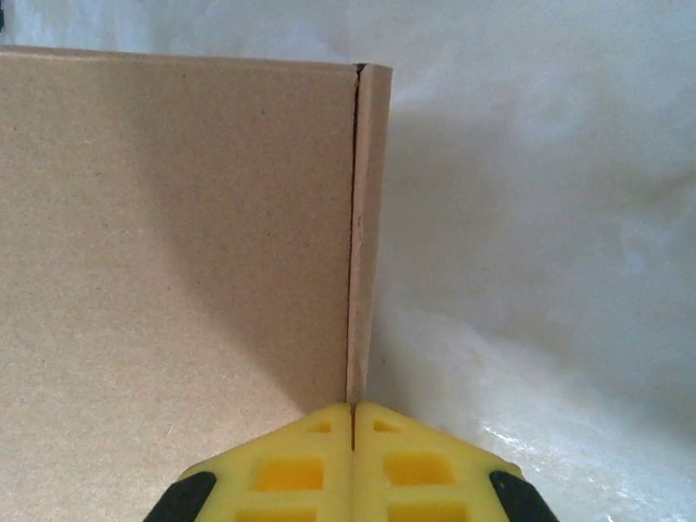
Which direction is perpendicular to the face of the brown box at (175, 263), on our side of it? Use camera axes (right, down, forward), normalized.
x=0.00, y=0.32, z=-0.95
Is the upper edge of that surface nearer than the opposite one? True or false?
true
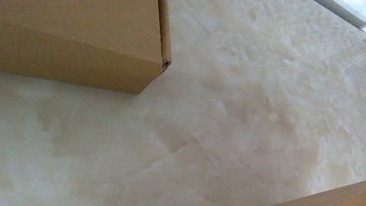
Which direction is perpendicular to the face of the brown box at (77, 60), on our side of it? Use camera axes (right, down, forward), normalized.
x=0.10, y=0.89, z=-0.44
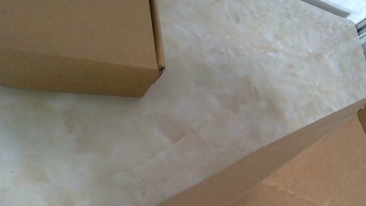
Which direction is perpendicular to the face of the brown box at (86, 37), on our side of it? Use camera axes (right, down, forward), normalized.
x=0.45, y=-0.38, z=-0.81
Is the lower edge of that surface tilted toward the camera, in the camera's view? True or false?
true
